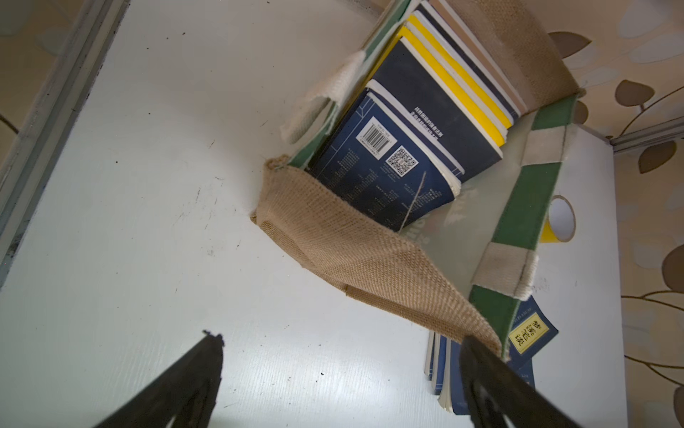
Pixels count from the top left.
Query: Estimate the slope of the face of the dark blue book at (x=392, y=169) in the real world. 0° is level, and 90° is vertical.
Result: 55 deg
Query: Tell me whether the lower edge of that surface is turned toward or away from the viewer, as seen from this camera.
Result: away
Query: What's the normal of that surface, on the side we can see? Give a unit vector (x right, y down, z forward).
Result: x=-0.21, y=0.59, z=-0.78
